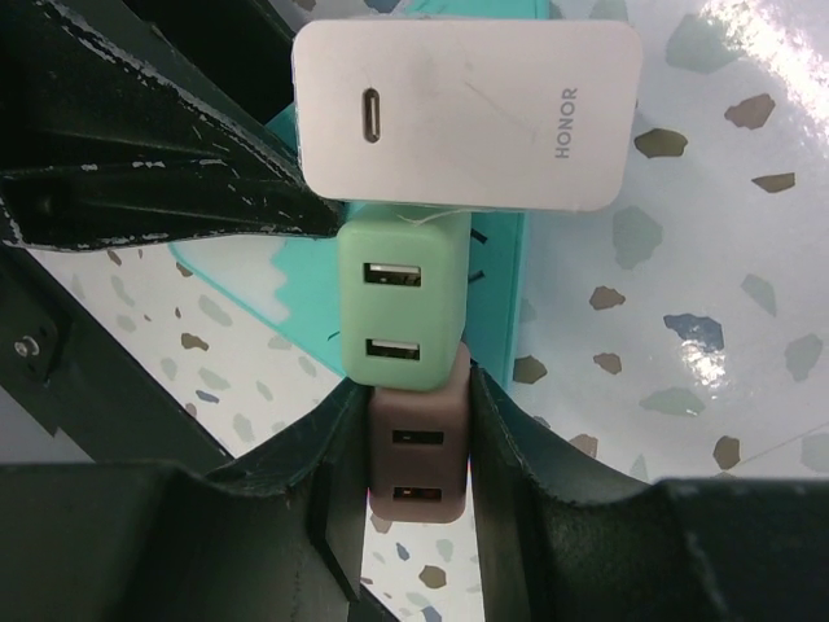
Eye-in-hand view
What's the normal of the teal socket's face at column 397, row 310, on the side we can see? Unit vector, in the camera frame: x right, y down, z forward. x=-0.16, y=0.41, z=-0.90
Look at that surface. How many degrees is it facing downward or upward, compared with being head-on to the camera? 24° down.
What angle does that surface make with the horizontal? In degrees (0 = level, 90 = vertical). 14°.
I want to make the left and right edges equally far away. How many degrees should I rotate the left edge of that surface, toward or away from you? Turn it 12° toward me.
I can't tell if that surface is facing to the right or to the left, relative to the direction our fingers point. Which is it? Left.
